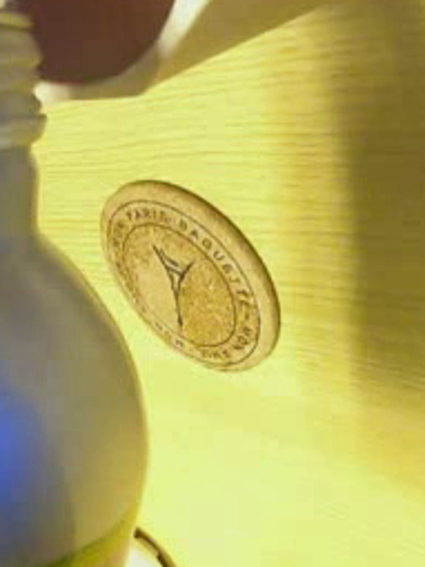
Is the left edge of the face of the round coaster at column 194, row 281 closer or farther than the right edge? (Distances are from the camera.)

farther

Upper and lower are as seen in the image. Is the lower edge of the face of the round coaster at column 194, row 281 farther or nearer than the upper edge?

farther

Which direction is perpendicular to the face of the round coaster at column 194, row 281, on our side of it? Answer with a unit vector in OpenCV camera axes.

x=-0.62, y=0.53, z=-0.58

